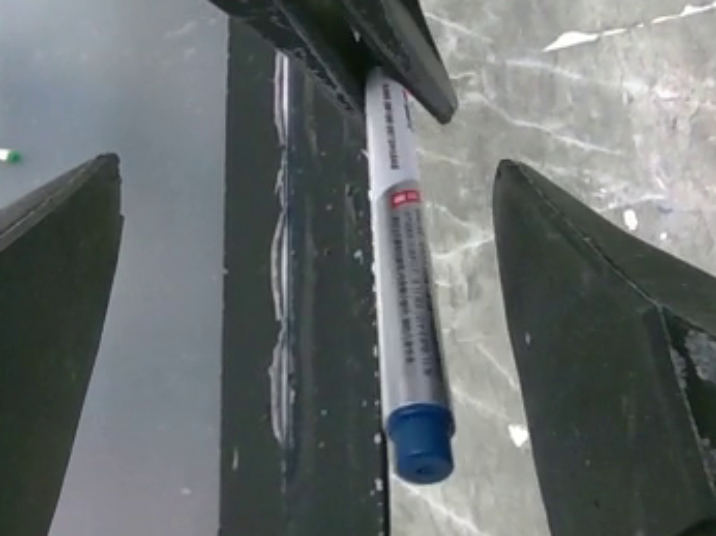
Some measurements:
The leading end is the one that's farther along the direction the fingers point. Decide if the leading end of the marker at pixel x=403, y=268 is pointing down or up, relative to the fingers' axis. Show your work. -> Ends: upper x=381, y=72; lower x=428, y=485
Axis, lower to upper (right, down, forward): [-0.04, -0.74, 0.67]
Fingers: [-0.01, -0.89, 0.45]
Result: down
